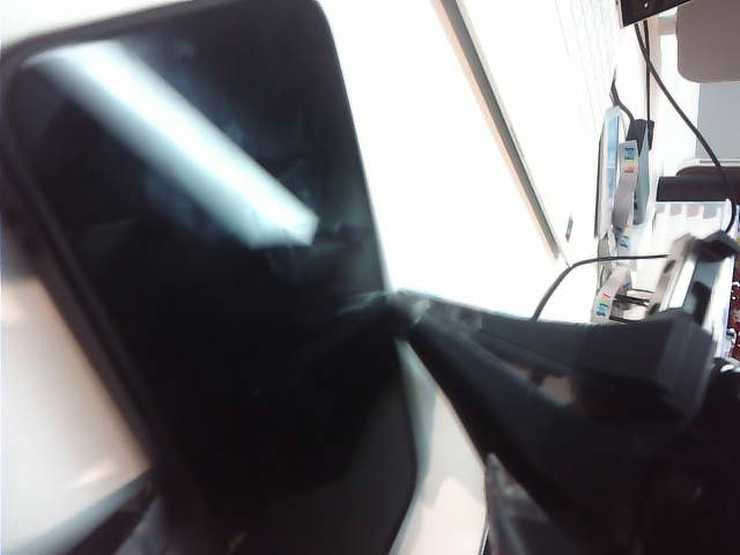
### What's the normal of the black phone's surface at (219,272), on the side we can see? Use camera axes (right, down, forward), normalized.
(0.84, 0.11, -0.52)

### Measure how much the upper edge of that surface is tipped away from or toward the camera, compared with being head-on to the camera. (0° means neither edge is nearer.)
8 deg toward the camera.

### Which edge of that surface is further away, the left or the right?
The right edge.

